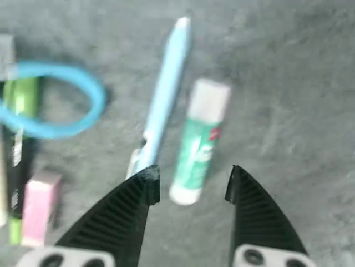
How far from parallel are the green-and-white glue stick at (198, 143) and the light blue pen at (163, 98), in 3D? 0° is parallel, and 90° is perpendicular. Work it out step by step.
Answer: Ends: lower (182, 205); upper (214, 81)
Axis, upper to lower (right, down, forward): x=-0.21, y=0.93, z=0.31
Other ends: upper (186, 16); lower (143, 174)
Other axis, lower to upper: x=0.28, y=-0.91, z=-0.31
Result: 4°
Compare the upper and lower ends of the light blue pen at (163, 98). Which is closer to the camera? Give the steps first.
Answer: Ends: lower (143, 174); upper (186, 16)
Axis, upper to lower (right, down, forward): x=-0.28, y=0.91, z=0.31
Result: the upper end
